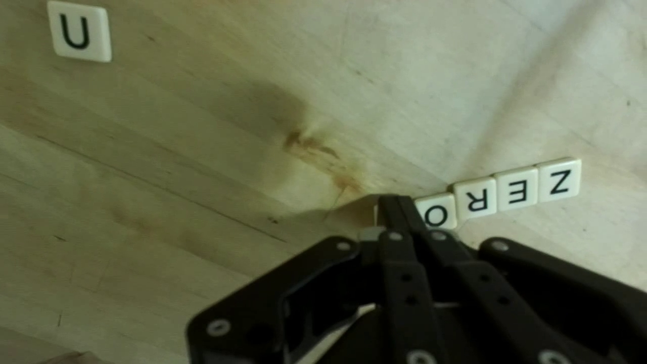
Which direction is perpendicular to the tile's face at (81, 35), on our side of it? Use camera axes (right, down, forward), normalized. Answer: (0.06, 0.42, -0.90)
